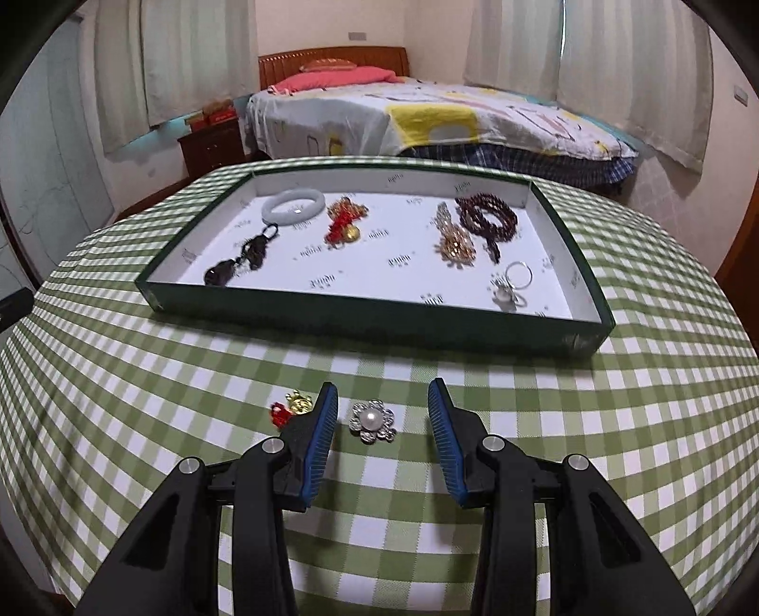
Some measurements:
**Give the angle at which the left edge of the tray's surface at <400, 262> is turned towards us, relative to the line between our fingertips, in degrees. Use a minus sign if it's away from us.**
-2

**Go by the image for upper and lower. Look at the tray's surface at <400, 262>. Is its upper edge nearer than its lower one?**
No

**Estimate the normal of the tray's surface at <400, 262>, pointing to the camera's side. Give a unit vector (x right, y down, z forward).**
x=-0.03, y=-0.68, z=-0.73

